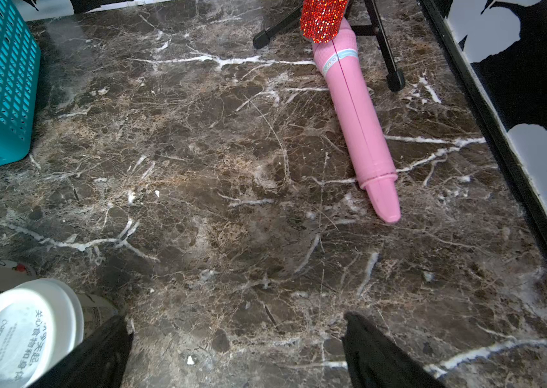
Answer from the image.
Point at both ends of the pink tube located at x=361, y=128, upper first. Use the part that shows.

x=328, y=29 and x=392, y=222

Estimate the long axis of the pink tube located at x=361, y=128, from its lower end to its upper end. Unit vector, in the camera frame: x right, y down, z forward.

[-0.18, -0.94, 0.28]

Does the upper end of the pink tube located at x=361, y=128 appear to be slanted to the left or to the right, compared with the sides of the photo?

to the left

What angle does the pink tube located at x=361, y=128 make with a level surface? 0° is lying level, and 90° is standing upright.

4 degrees

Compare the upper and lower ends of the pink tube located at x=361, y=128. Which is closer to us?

the lower end

